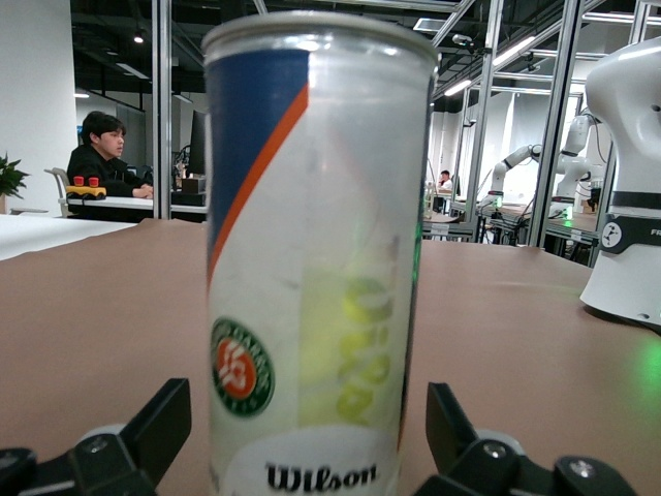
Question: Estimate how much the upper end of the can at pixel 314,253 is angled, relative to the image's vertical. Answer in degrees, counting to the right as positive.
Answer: 3

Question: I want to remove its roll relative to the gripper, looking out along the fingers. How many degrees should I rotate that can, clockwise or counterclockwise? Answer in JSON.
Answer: {"turn": "CCW", "degrees": 4}

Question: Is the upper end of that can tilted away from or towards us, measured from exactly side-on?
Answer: towards

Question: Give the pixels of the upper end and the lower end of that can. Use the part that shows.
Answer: 326,12 and 303,495

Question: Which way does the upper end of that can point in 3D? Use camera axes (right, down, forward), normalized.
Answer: x=0.06, y=-0.98, z=-0.21

